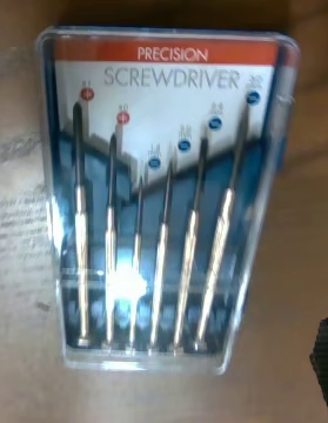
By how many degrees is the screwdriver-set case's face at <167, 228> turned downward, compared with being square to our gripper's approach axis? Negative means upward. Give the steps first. Normal (right, down, forward): [0.04, 0.46, -0.89]
Fingers: [-0.08, -0.42, 0.90]
Result: 2
